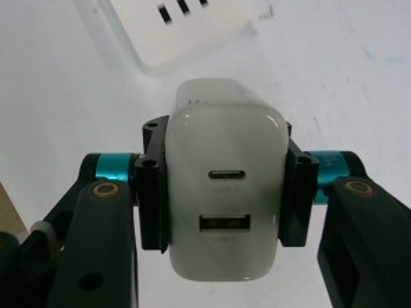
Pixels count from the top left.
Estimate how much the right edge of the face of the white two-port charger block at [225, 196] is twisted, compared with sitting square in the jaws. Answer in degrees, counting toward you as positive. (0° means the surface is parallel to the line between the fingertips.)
1

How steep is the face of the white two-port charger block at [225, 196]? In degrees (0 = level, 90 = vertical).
16°

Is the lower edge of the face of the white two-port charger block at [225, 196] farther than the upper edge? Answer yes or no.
yes

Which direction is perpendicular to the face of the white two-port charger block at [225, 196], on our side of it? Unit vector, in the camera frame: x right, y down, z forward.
x=0.05, y=0.30, z=-0.95

